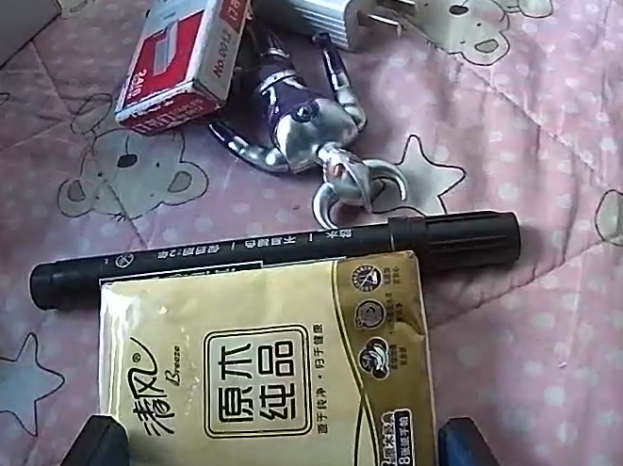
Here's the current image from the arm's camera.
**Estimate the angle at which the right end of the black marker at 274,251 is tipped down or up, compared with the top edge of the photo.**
Up by 6°.

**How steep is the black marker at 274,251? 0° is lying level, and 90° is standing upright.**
1°.

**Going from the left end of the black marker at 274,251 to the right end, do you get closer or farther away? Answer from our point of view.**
Closer.

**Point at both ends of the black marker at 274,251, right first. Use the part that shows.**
520,228 and 28,278

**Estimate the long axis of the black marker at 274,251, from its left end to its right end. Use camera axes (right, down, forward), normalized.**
x=0.99, y=-0.10, z=-0.07

